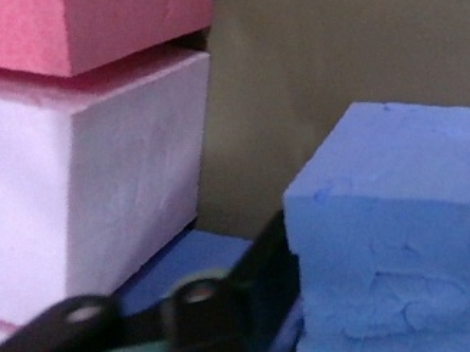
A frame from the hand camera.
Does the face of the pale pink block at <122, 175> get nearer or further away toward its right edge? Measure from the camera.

further away

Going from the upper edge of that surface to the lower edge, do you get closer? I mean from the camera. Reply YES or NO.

NO

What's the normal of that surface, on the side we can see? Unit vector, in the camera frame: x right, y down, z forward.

(0.89, 0.26, -0.37)

